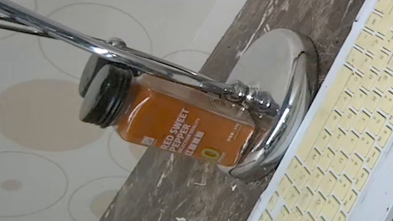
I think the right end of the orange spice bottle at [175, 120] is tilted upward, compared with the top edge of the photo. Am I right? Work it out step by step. Ends: right [249, 144]; left [85, 90]
Result: No.
